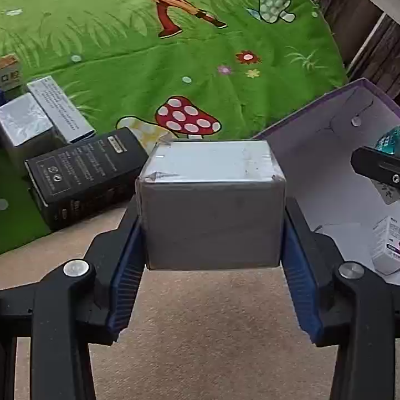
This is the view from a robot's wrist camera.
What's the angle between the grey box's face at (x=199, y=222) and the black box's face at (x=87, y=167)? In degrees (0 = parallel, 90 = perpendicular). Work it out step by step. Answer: Normal (right, down, forward): x=0.00, y=0.47, z=-0.88
Other normal: x=0.31, y=-0.49, z=-0.82
Result: 60°
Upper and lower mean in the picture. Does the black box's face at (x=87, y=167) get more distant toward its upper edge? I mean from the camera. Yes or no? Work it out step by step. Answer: Normal (right, down, forward): x=0.31, y=-0.49, z=-0.82
Result: yes
